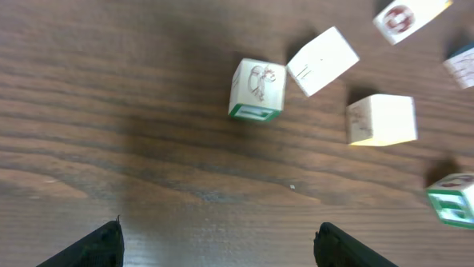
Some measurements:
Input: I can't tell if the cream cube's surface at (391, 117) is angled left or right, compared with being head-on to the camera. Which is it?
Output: right
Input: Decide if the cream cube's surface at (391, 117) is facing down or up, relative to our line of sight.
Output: up
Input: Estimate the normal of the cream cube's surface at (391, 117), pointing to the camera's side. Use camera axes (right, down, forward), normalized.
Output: x=0.17, y=-0.22, z=-0.96
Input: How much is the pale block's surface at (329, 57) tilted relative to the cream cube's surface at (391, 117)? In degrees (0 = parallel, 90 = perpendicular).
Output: 3 deg
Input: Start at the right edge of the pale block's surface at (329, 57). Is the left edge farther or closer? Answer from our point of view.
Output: closer
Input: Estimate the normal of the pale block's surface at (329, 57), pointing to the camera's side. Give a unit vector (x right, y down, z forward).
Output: x=0.19, y=-0.17, z=-0.97
